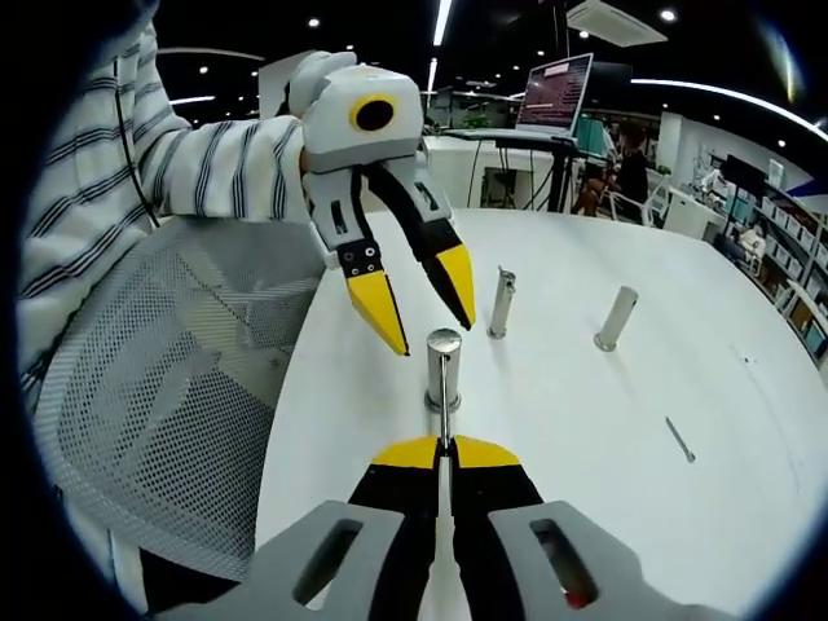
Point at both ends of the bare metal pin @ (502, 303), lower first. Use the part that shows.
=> (494, 338) and (509, 269)
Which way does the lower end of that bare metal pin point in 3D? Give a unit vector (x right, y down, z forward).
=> (0.04, 0.77, 0.64)
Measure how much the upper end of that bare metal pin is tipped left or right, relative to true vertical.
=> 1° right
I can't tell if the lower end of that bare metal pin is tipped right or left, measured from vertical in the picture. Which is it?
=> left
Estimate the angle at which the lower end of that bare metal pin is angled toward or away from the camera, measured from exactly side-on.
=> 38° away from the camera
